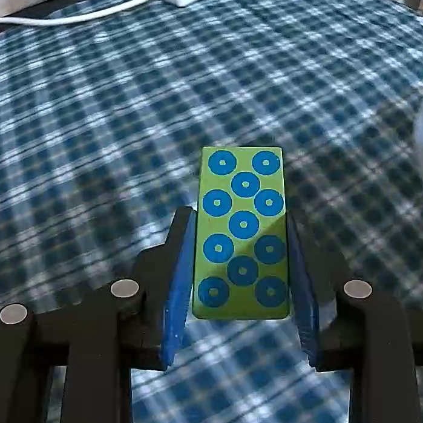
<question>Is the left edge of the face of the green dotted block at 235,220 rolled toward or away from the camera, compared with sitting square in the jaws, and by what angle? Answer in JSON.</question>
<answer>{"direction": "away", "degrees": 2}</answer>
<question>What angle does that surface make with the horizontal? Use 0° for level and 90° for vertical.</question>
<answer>9°</answer>
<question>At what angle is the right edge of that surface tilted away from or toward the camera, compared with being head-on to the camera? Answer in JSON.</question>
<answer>{"direction": "toward", "degrees": 2}</answer>
